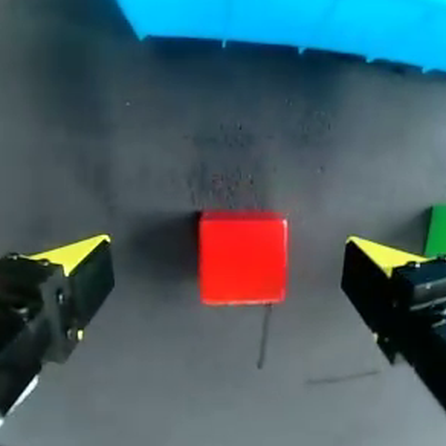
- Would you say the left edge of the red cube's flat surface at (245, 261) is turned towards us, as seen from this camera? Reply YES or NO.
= YES
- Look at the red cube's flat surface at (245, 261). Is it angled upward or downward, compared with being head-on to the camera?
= downward
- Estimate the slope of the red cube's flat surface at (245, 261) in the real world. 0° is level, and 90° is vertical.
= 2 degrees
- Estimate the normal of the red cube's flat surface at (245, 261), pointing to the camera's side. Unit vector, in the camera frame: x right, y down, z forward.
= x=0.09, y=0.13, z=-0.99
